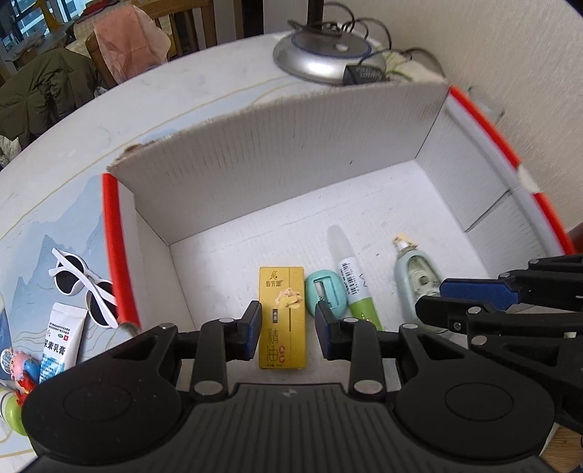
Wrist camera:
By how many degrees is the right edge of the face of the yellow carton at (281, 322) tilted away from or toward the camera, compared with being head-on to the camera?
Away from the camera by 1 deg
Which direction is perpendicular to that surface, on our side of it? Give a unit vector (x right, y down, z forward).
[0.05, -0.42, -0.91]
